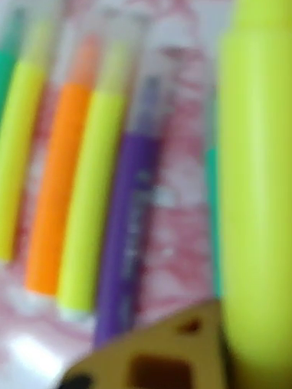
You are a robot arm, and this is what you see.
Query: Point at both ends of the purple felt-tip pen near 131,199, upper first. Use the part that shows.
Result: 161,46 and 111,350
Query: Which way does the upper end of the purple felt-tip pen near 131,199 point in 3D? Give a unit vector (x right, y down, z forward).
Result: (0.18, -0.98, 0.13)
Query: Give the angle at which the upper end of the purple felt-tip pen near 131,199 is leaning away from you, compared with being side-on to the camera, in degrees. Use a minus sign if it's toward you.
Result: 8
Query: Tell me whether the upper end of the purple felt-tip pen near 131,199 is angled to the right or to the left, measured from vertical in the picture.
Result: right
